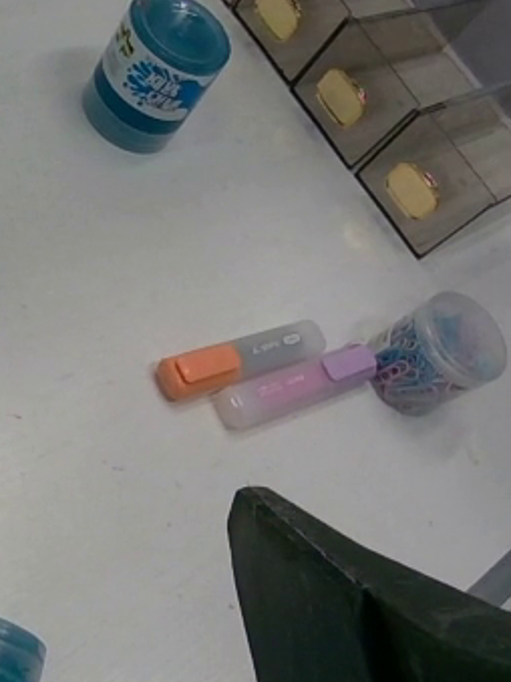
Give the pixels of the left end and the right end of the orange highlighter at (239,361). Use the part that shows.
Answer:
(159,387) and (322,333)
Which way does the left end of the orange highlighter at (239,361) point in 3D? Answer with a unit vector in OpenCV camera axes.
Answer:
(-0.65, 0.21, -0.73)
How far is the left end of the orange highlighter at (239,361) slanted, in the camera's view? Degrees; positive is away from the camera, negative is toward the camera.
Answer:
-46
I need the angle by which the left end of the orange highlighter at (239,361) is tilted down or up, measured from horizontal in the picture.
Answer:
18° down.
